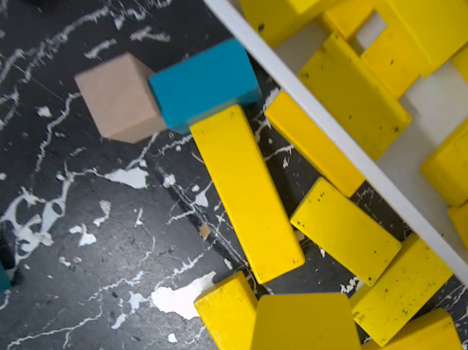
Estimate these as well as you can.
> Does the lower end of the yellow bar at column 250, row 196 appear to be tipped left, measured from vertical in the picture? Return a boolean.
False
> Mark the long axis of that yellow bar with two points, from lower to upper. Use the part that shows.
column 281, row 275 and column 217, row 113
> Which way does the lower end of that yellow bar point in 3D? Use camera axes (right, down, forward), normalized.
[0.38, 0.92, -0.05]
